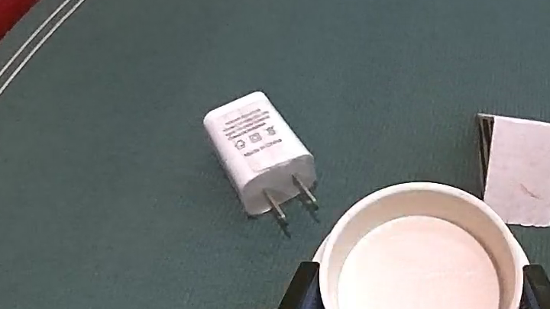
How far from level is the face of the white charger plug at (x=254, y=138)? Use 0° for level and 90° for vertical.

1 degree

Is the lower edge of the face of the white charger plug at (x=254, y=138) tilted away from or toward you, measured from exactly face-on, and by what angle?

42 degrees toward me

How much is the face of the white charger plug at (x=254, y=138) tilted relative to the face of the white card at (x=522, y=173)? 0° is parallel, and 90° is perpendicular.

46 degrees

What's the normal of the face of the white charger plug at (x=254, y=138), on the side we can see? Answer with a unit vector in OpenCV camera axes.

(-0.13, -0.64, -0.76)

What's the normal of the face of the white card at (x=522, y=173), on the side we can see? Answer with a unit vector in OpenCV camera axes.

(-0.25, 0.11, -0.96)

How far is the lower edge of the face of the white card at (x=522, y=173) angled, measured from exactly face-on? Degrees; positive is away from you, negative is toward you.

9

